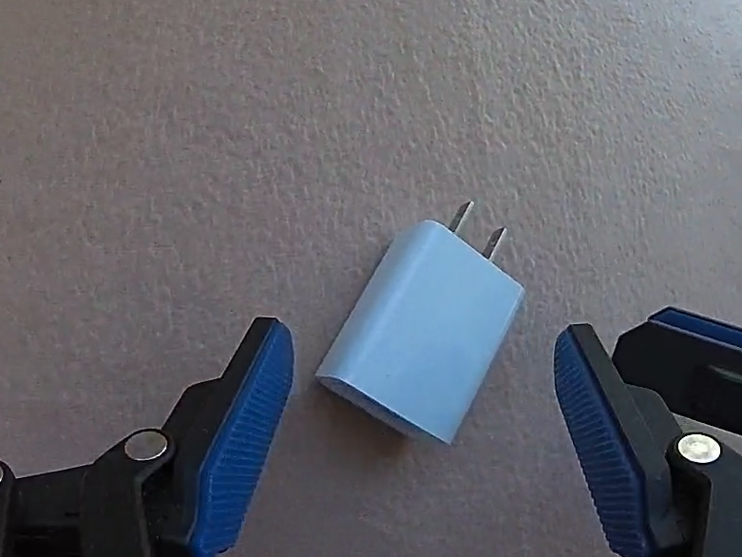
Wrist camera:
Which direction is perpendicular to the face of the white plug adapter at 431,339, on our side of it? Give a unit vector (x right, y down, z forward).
[0.37, -0.18, -0.91]
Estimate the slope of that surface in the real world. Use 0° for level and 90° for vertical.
2 deg.
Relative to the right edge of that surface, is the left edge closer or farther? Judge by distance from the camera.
Closer.
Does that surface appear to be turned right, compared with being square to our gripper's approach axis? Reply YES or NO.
YES
